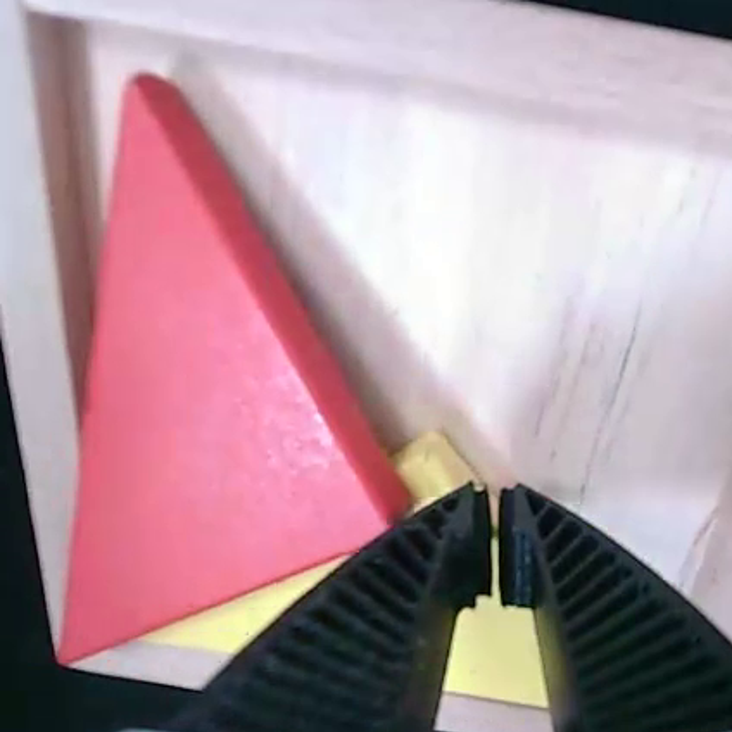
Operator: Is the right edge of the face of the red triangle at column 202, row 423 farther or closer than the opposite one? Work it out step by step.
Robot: Normal (right, down, forward): x=-0.30, y=0.34, z=-0.89
Result: closer
